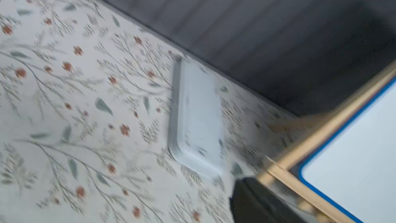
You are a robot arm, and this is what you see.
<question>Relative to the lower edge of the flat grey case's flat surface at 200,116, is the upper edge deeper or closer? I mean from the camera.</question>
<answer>Deeper</answer>
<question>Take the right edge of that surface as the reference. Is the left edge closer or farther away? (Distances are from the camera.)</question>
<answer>Closer</answer>
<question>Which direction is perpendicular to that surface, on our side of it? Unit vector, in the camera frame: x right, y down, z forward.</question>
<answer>x=0.64, y=-0.47, z=-0.61</answer>
